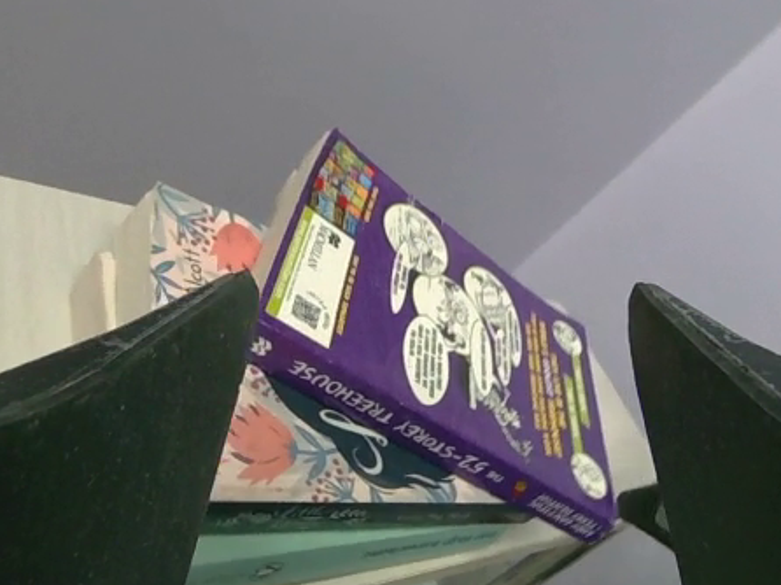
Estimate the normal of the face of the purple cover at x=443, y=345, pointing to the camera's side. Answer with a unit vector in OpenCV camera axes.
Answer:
x=0.62, y=-0.54, z=-0.57
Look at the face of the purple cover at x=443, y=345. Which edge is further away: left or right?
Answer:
The right edge
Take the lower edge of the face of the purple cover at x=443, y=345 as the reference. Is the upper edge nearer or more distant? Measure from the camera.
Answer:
More distant
